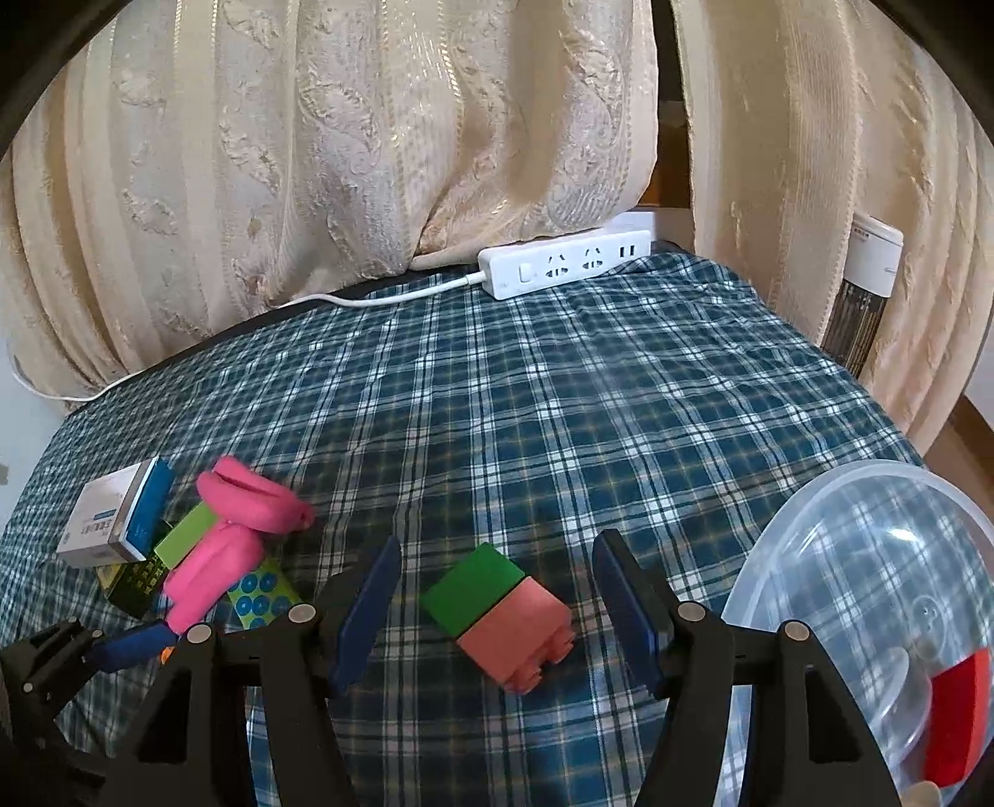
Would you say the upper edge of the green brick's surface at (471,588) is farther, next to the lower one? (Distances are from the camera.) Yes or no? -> Yes.
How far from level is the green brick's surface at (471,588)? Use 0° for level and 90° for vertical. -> 0 deg.
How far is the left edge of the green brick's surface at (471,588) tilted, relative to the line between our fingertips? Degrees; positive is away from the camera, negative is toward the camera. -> 8
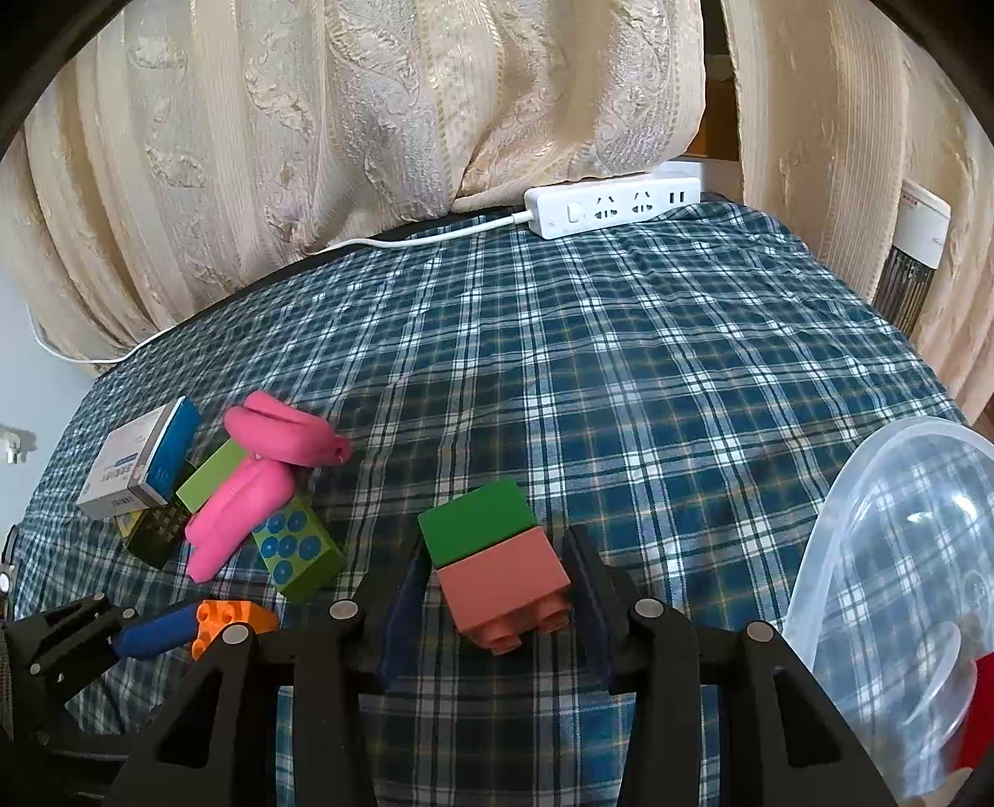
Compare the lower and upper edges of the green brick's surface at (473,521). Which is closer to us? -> The lower edge.
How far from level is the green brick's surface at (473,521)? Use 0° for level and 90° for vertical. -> 1 deg.
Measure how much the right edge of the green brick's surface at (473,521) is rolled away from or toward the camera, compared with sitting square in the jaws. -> 10 deg toward the camera.
